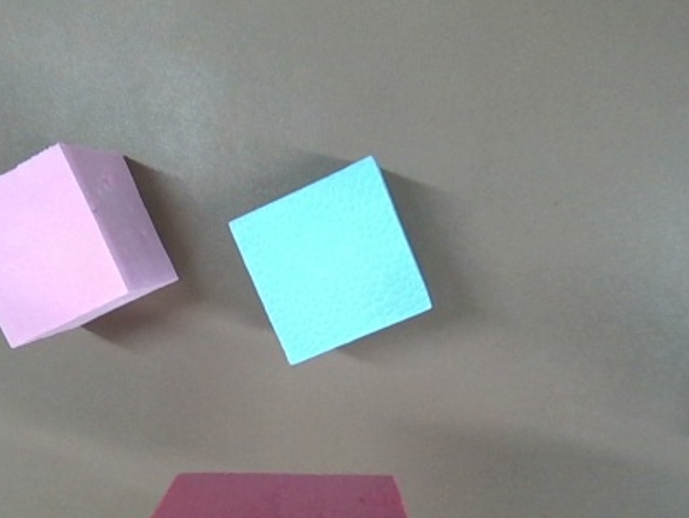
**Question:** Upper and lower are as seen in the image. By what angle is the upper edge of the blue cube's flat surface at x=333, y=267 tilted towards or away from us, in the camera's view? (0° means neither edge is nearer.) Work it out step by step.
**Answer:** Normal (right, down, forward): [-0.09, 0.05, -0.99]
Result: towards by 4°

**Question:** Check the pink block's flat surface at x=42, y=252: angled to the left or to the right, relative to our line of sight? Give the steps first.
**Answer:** Normal (right, down, forward): [-0.10, 0.05, -0.99]
Result: left

